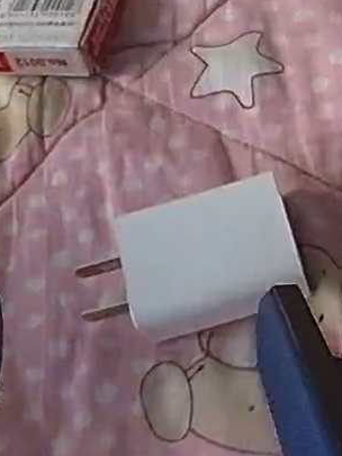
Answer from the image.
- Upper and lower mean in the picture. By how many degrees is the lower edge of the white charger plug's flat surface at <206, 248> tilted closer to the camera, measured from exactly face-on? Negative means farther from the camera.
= 18
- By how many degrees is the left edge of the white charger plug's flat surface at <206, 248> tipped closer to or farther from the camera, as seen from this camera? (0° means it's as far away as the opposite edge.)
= Farther by 12°
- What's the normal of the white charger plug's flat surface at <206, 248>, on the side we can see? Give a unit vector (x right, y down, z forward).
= (-0.24, -0.34, -0.91)
